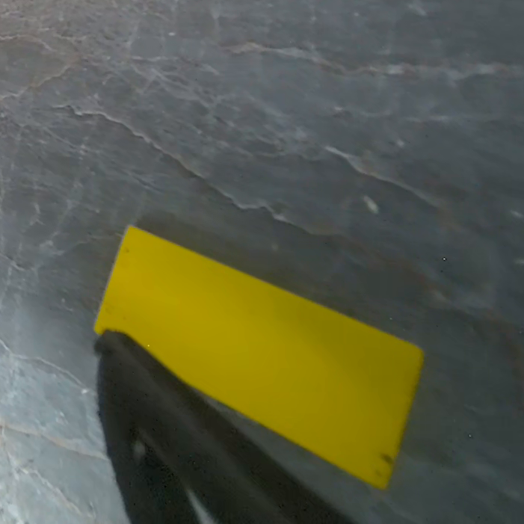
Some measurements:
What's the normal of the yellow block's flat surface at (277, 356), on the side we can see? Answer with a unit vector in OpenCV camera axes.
(0.16, 0.03, -0.99)
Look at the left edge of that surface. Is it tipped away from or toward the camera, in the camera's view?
Toward.
